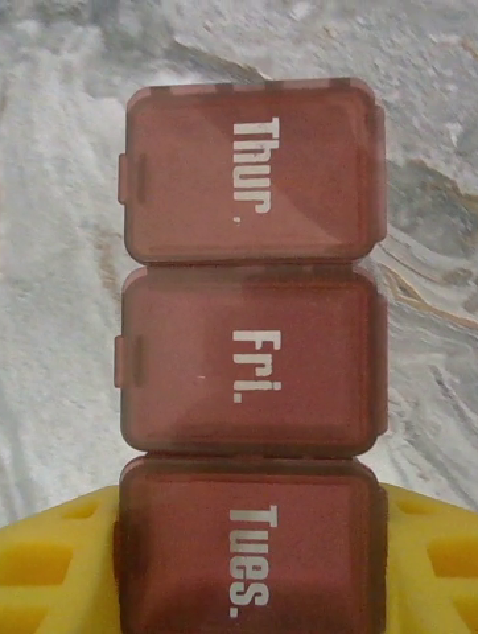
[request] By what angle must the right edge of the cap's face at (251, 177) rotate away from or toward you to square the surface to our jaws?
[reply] Turn it 7° away from me
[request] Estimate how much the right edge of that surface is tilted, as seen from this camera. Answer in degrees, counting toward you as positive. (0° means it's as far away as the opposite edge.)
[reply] 6
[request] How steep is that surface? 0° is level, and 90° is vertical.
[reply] 29°
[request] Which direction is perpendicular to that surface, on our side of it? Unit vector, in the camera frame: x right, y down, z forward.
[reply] [-0.13, -0.07, -0.99]
